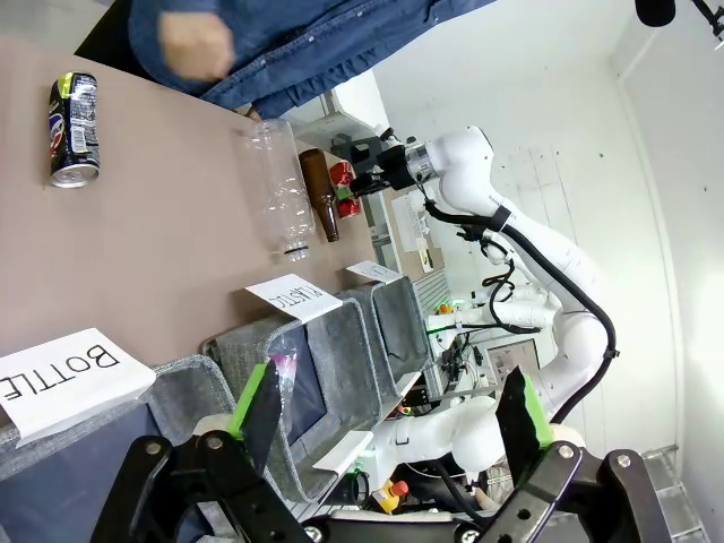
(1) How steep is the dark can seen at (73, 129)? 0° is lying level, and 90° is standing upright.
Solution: 1 degree.
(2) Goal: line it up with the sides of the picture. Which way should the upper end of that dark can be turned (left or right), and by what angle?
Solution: Turn it right by 3 degrees.
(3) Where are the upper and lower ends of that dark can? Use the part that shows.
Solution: (72, 72) and (78, 187)
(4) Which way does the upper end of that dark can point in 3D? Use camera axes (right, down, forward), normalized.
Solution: x=-0.24, y=-0.97, z=-0.03
